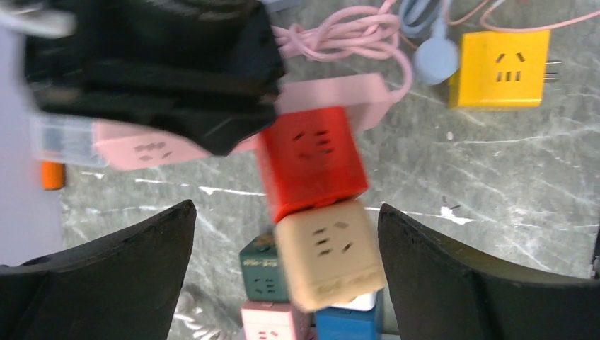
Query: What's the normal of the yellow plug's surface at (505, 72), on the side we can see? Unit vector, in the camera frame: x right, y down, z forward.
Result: (-0.33, 0.09, -0.94)
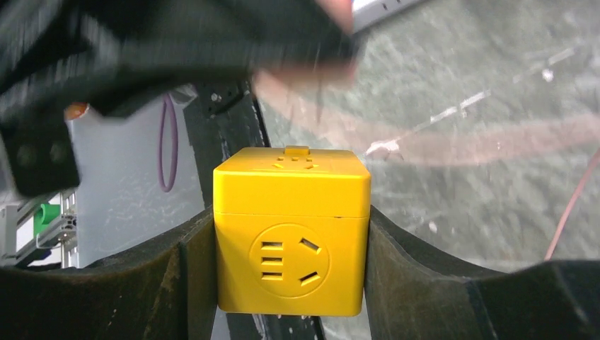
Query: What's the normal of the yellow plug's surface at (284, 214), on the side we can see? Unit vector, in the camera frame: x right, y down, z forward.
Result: (-0.06, 0.19, -0.98)
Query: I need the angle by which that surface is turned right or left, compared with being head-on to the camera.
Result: Left by 7 degrees.
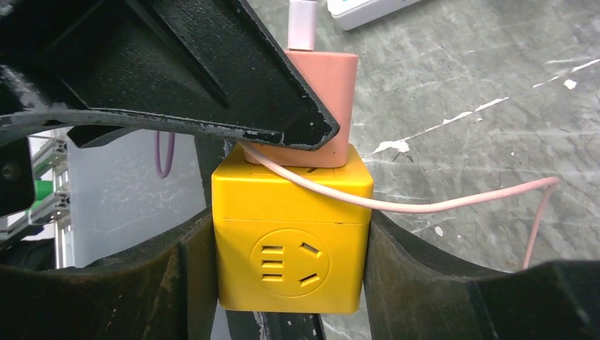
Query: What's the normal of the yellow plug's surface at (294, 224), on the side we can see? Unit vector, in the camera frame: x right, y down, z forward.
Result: (-0.04, 0.30, -0.95)
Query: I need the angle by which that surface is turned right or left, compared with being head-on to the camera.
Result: Left by 4 degrees.
